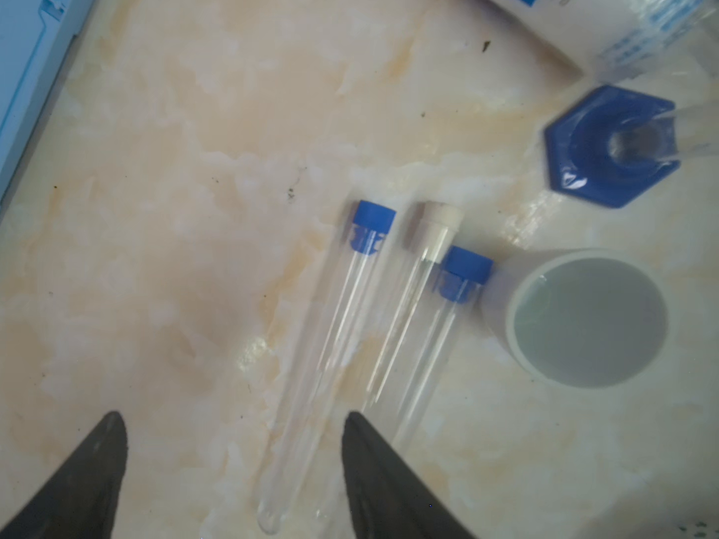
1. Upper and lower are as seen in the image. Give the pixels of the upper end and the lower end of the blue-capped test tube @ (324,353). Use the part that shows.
(376,204) and (262,530)
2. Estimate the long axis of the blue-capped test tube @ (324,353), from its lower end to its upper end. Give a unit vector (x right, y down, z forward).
[0.34, -0.93, -0.14]
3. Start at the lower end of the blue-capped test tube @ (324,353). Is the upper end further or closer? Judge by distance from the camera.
Closer.
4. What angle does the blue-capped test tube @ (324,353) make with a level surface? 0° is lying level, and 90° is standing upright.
1 degree.
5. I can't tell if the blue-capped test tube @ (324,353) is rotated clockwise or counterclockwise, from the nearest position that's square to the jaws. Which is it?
Clockwise.
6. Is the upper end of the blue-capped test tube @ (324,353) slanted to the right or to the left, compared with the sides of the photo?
To the right.
